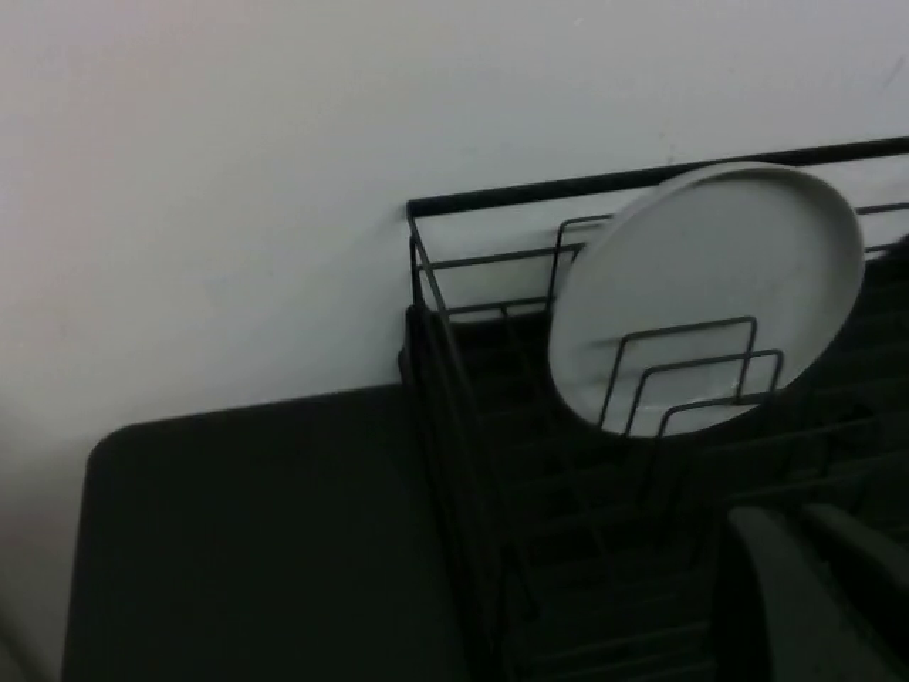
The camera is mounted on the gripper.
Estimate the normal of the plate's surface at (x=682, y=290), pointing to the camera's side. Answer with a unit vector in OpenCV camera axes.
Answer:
x=0.17, y=0.57, z=-0.81
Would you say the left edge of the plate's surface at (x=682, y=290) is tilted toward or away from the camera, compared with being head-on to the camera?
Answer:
Toward
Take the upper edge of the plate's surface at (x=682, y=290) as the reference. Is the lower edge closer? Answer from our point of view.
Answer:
Nope
